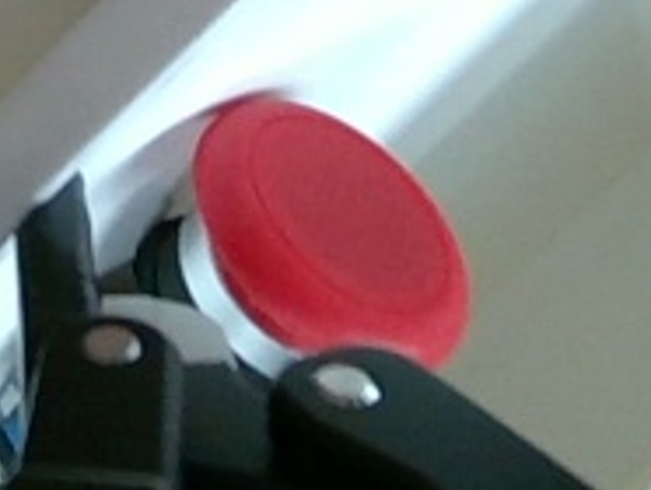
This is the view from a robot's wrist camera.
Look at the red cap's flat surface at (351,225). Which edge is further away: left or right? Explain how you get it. Normal (right, down, forward): [0.44, -0.51, -0.74]
Result: right
